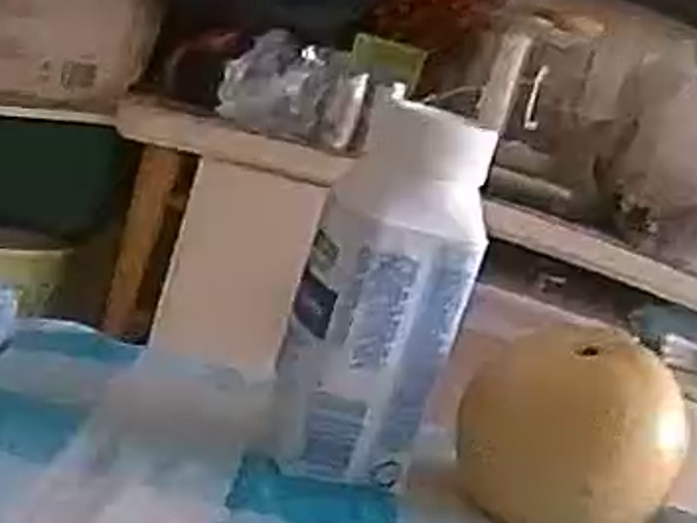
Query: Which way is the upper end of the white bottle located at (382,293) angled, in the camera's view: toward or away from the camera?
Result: Toward
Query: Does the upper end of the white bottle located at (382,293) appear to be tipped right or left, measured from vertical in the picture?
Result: Right
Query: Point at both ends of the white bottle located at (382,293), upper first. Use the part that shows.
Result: (432,106) and (333,482)
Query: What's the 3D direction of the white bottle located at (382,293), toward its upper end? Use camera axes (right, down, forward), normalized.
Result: (0.23, -0.96, -0.14)
